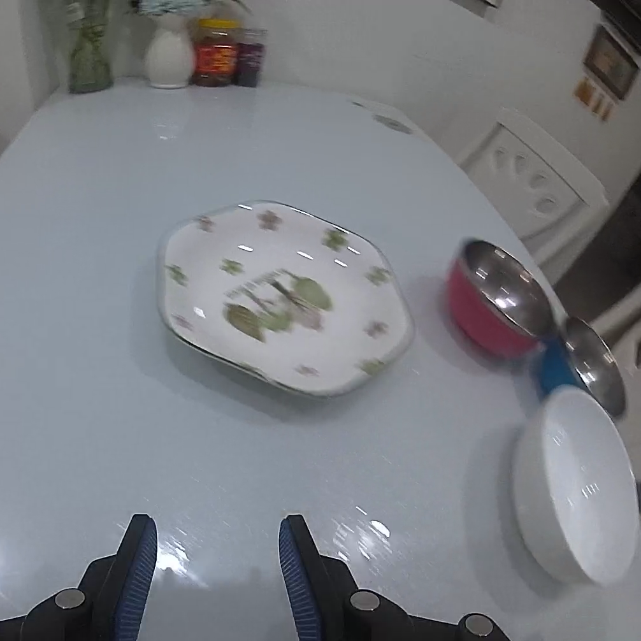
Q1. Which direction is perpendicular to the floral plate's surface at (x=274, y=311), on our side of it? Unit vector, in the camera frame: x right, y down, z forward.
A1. [0.30, -0.64, -0.71]

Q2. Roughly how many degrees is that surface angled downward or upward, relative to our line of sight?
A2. 42° up

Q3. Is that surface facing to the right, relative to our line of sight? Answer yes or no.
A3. yes

